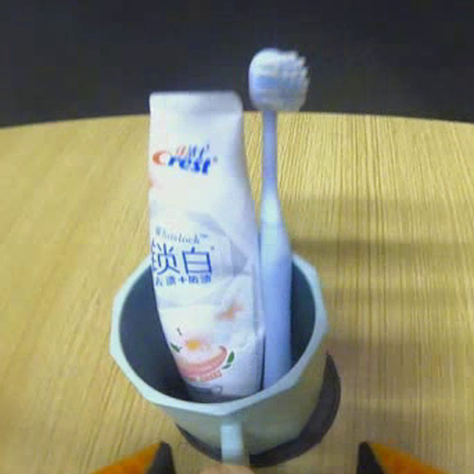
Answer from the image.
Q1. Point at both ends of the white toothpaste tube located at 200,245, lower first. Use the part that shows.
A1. 226,400 and 181,90

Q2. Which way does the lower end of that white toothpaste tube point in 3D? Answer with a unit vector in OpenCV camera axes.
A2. (0.11, 0.97, 0.20)

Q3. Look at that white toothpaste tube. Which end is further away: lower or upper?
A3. Lower.

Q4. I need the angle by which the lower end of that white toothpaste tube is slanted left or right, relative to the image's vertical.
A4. 8° right.

